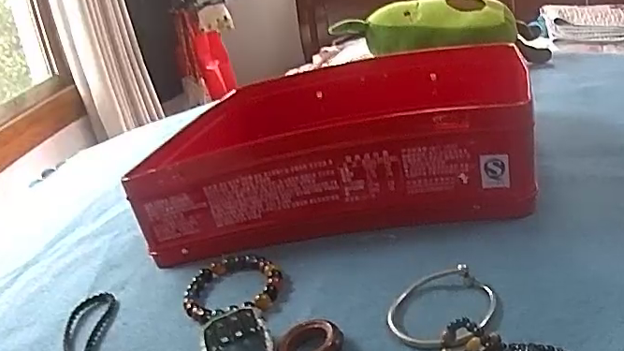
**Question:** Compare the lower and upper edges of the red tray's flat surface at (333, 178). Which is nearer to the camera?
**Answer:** upper

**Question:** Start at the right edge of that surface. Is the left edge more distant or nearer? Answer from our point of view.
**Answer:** more distant

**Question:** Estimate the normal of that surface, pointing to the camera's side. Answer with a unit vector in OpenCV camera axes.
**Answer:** [-0.24, 0.35, -0.91]

